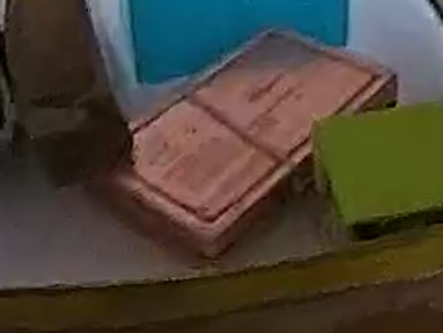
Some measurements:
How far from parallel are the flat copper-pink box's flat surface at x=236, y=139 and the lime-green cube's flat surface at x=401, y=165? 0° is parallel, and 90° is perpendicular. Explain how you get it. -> Normal (right, down, forward): x=-0.02, y=-0.68, z=-0.74
Other normal: x=-0.06, y=-0.75, z=-0.65
Result: 7 degrees
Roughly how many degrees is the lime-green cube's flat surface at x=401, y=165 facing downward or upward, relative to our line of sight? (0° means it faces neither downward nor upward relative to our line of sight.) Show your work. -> Normal (right, down, forward): x=-0.06, y=-0.75, z=-0.65
Result: upward by 49 degrees
